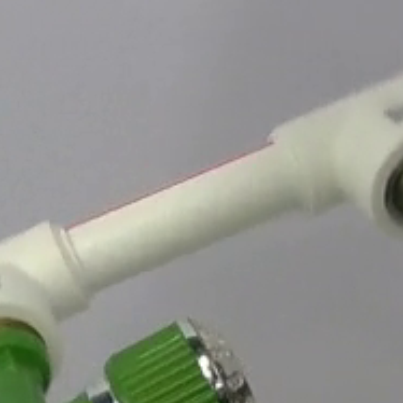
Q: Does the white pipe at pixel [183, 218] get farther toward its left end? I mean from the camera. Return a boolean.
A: False
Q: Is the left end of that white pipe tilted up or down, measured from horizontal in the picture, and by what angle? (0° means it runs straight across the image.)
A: 24° down.
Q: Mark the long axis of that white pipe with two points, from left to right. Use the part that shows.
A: [75, 265] and [293, 170]
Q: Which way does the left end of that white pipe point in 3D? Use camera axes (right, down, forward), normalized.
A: [-0.91, 0.38, -0.19]
